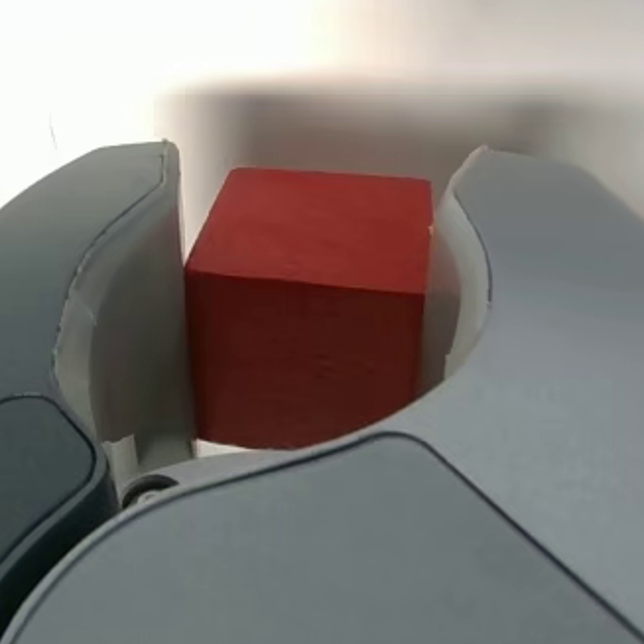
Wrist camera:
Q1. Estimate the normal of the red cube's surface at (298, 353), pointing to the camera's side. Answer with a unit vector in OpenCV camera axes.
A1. [-0.06, 0.57, -0.82]

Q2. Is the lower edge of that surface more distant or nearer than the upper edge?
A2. more distant

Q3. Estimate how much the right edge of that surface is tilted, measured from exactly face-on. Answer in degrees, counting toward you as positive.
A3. 6

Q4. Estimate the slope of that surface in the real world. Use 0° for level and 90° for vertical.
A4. 7 deg

